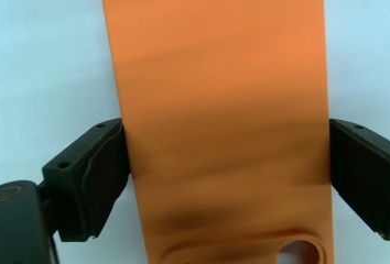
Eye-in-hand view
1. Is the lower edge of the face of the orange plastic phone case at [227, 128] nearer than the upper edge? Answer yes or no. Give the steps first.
Normal (right, down, forward): x=-0.06, y=0.17, z=-0.98
Result: No.
